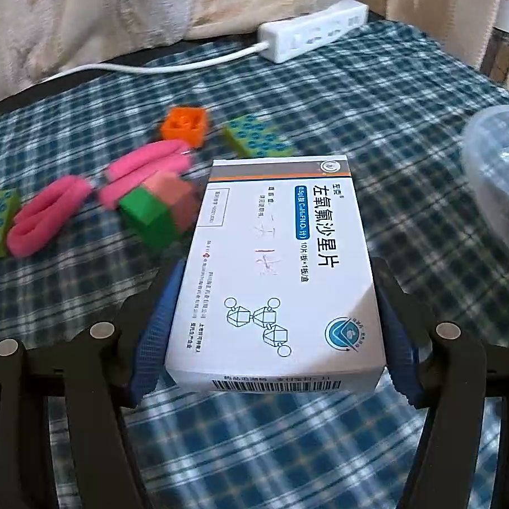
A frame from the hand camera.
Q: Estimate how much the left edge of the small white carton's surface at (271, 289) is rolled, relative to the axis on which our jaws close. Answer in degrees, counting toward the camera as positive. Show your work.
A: Normal (right, down, forward): x=-0.09, y=-0.62, z=-0.78
Line between the fingertips: x=1.00, y=0.01, z=-0.04
Result: -4
